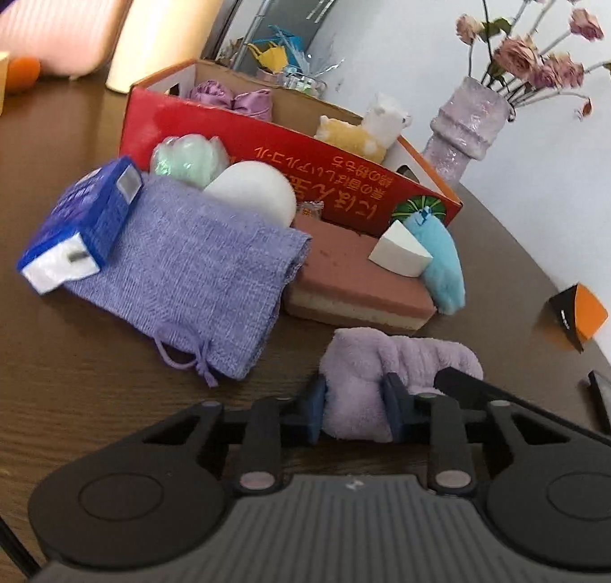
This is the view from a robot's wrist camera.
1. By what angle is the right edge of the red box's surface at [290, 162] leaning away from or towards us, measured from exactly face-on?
away by 3 degrees
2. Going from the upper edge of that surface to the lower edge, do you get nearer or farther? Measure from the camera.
farther
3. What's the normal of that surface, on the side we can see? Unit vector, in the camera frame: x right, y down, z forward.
x=0.10, y=0.73, z=-0.68
